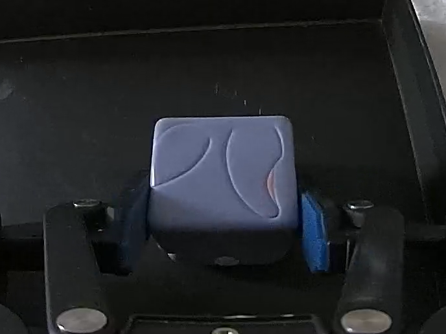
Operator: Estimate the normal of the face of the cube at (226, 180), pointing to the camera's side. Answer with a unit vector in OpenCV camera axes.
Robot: [-0.08, -0.41, -0.91]
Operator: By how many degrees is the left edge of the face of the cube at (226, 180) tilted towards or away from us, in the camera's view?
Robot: 4 deg away from us.
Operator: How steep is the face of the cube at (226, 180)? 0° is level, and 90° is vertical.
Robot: 4 deg.
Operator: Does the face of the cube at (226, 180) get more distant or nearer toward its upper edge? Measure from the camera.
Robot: More distant.
